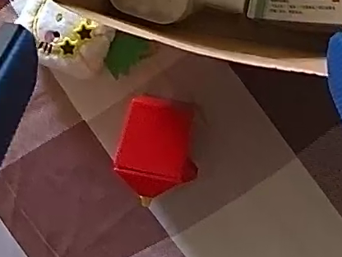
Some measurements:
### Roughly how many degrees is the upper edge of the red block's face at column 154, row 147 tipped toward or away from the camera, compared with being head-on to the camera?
7 degrees toward the camera

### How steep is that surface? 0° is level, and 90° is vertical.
6 degrees

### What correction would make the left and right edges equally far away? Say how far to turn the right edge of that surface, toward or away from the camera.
Turn it 6 degrees away from the camera

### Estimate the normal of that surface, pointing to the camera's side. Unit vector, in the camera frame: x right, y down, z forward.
(-0.06, 0.09, -0.99)

